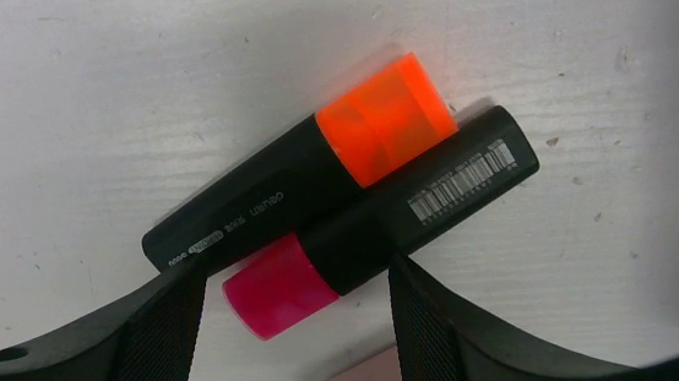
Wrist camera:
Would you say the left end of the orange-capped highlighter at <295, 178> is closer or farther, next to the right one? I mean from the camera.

Farther.

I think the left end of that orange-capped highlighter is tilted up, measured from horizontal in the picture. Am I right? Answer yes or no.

No.

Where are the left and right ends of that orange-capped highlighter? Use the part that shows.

<153, 266> and <437, 91>

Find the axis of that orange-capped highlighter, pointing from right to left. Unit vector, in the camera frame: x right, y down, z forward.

(-0.85, 0.50, 0.18)

